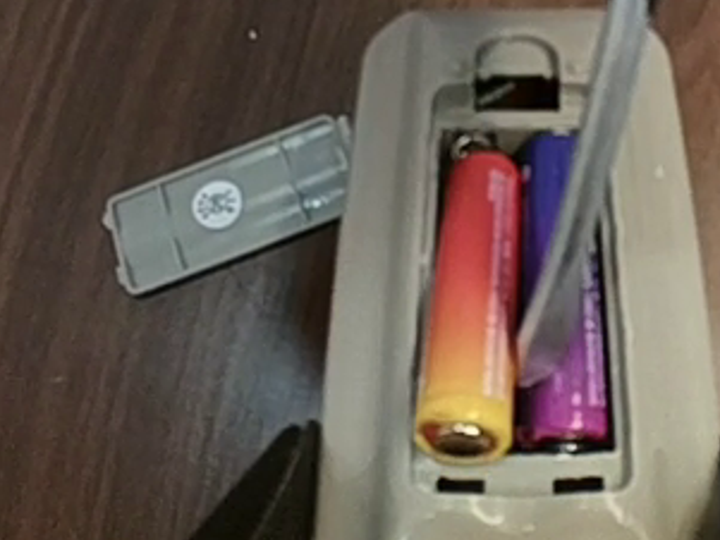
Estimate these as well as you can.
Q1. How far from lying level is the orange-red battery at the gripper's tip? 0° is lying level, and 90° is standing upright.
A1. 21 degrees.

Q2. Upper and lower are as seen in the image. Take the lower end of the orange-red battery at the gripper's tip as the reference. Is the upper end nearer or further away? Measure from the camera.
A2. Further away.

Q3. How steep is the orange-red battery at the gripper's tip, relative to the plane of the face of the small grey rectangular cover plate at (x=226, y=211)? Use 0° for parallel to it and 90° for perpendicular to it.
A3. 20 degrees.

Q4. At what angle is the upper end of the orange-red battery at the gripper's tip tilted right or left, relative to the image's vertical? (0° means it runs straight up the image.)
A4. Right by 4 degrees.

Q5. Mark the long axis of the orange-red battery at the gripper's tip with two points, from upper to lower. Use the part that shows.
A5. (x=482, y=141) and (x=461, y=463)

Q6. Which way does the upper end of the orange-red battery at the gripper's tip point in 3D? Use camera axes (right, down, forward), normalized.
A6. x=0.15, y=-0.79, z=0.60

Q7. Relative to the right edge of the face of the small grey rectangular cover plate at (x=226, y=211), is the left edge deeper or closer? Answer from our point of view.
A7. Deeper.

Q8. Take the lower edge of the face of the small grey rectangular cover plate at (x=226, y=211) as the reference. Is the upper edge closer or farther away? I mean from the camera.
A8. Farther away.

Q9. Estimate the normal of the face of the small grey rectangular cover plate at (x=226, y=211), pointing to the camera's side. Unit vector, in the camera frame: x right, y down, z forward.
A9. x=-0.16, y=-0.31, z=-0.94

